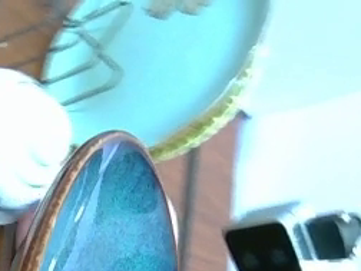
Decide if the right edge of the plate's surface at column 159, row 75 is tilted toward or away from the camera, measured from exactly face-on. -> Toward.
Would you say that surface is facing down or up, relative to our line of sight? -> Up.
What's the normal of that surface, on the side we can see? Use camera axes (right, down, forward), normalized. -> [-0.36, -0.44, -0.82]
